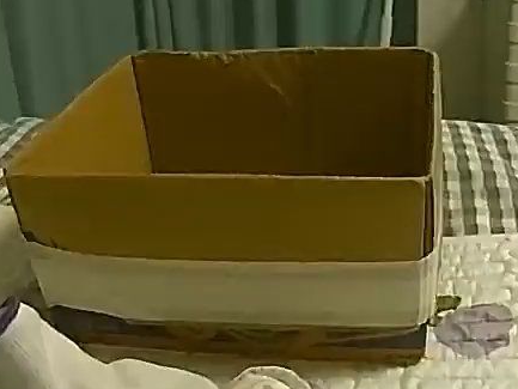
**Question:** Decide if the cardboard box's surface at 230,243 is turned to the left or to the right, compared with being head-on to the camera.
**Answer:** Left

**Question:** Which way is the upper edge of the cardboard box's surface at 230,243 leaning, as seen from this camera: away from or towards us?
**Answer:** Towards

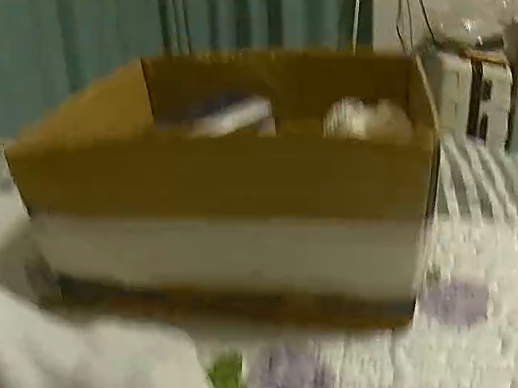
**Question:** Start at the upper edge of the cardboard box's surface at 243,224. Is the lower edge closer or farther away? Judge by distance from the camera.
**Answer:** Farther away

